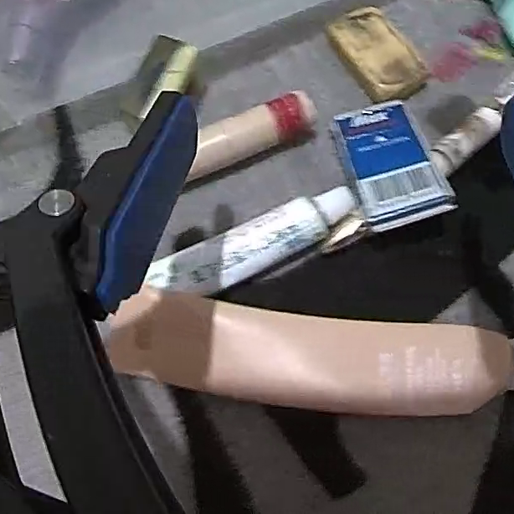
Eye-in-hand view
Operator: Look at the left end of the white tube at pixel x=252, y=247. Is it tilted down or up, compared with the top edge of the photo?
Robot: down
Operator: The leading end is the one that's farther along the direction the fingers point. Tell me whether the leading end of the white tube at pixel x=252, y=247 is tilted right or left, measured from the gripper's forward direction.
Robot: right
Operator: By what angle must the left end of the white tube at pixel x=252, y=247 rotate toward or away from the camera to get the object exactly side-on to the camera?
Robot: turn it away from the camera by 1°
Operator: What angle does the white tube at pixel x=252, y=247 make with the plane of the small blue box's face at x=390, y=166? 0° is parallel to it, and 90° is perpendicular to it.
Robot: 0°
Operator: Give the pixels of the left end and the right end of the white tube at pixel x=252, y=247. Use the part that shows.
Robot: x=149, y=292 and x=353, y=196
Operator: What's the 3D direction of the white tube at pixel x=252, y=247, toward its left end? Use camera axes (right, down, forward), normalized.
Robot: (-0.89, 0.46, -0.01)
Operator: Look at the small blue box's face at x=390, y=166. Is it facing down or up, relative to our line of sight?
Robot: up
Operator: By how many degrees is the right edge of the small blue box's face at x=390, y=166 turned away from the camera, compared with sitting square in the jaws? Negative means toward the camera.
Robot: -7
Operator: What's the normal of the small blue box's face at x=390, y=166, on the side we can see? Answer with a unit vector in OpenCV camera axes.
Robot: (-0.24, -0.48, -0.85)
